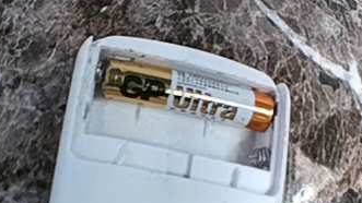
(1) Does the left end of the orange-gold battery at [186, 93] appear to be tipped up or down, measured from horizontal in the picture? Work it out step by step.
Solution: Ends: left [98, 78]; right [274, 115]
Result: Up
